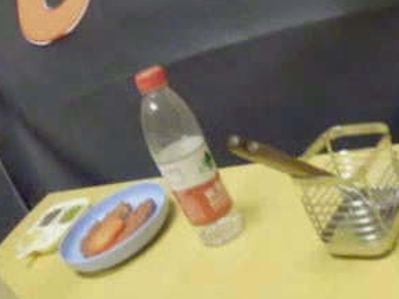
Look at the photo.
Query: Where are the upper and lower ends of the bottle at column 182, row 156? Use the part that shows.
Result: column 148, row 68 and column 227, row 240
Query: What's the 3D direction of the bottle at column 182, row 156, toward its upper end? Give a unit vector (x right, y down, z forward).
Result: x=-0.39, y=-0.89, z=-0.25
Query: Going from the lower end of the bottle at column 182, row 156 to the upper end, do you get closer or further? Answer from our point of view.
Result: Closer.
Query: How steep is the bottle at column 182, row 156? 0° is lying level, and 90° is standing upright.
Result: 88 degrees.
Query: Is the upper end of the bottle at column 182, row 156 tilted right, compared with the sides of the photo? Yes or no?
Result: No.
